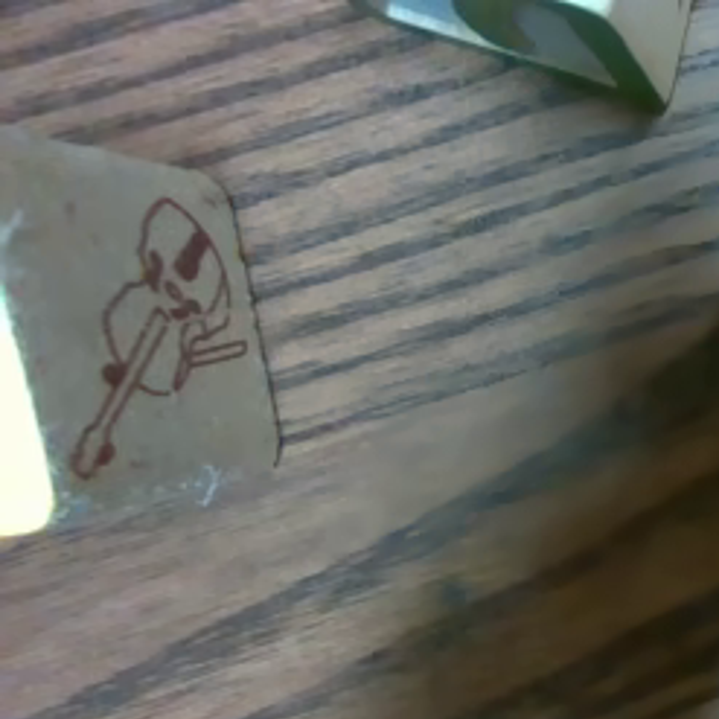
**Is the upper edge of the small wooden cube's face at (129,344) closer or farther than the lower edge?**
farther

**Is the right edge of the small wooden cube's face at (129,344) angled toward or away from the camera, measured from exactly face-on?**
away

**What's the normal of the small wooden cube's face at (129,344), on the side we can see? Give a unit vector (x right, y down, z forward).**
(0.91, -0.10, -0.41)

